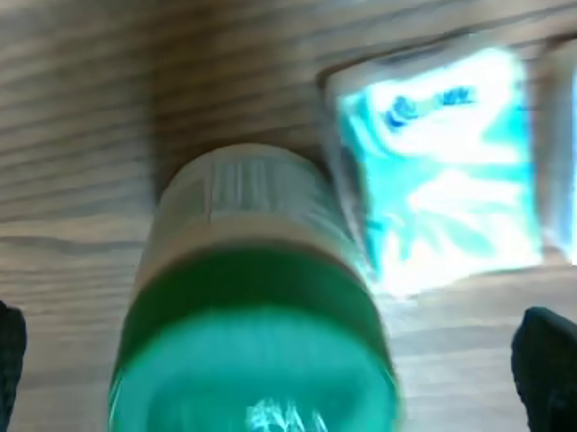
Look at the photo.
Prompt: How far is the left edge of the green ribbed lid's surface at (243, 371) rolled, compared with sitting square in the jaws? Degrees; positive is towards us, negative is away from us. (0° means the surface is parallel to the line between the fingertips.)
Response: 3

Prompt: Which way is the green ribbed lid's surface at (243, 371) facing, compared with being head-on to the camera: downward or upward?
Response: Downward

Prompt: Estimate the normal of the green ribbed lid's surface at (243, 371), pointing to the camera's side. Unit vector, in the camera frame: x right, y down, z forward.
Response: [0.09, 0.49, -0.87]

